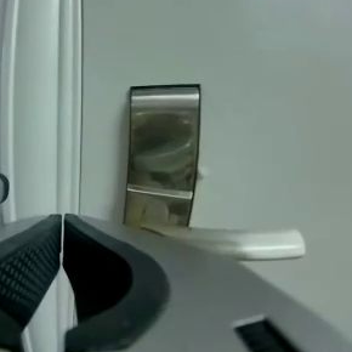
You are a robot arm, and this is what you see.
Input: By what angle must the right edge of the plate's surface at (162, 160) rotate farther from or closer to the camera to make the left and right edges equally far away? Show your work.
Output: Normal (right, down, forward): (0.00, 0.23, -0.97)
Result: Turn it 4 degrees farther from the camera
